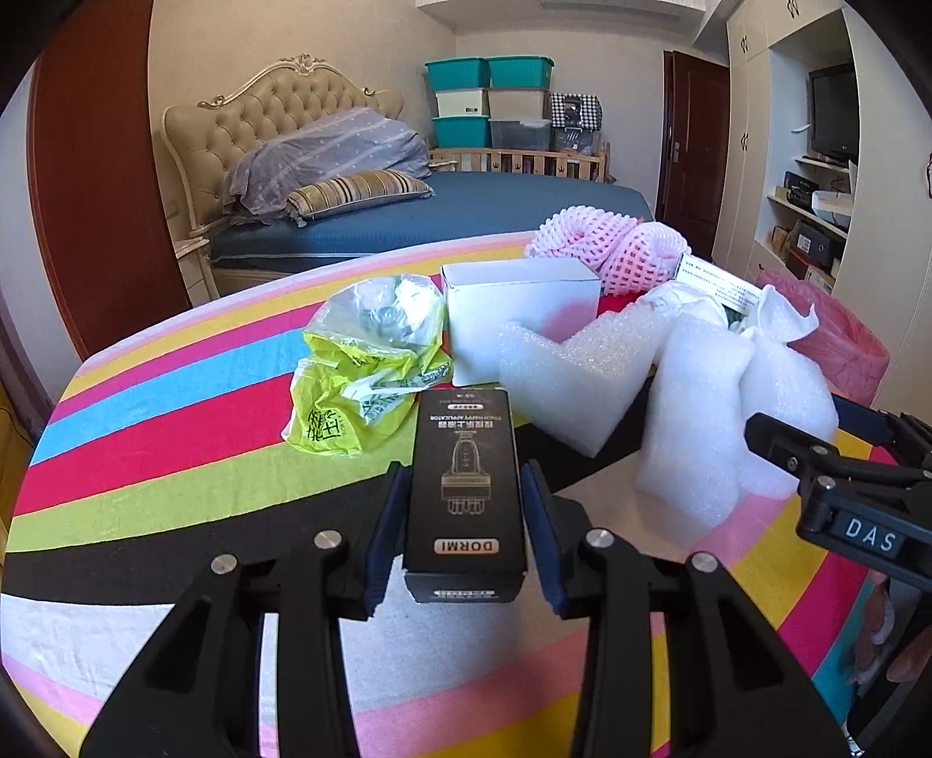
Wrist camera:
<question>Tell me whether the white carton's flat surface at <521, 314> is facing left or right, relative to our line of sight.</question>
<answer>right</answer>
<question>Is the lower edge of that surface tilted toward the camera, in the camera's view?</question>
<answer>no</answer>
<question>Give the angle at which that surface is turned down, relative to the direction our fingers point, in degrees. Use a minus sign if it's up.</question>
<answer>18</answer>
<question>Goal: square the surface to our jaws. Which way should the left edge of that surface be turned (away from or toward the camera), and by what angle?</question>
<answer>turn it away from the camera by 9°</answer>
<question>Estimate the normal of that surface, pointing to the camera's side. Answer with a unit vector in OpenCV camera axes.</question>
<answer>x=0.18, y=0.54, z=-0.83</answer>
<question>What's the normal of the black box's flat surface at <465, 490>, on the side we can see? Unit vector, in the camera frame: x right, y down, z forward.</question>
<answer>x=-0.01, y=-0.81, z=-0.59</answer>
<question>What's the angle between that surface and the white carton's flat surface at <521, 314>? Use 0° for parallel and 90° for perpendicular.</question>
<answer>87°</answer>
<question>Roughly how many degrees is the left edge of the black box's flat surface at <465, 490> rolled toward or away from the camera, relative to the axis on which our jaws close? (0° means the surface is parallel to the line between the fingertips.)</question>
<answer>away from the camera by 2°</answer>
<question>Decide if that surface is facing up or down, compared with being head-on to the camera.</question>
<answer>up</answer>
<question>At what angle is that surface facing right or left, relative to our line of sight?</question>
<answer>left by 1°</answer>
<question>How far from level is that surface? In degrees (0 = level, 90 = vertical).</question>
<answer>4°</answer>
